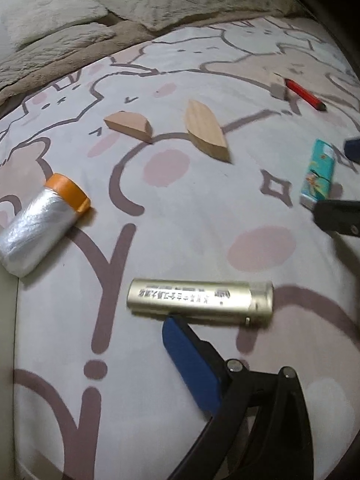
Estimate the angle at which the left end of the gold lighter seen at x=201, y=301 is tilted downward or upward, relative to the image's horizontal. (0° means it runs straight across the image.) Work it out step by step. Ends: left x=128, y=292; right x=273, y=307
Result: 6 deg up
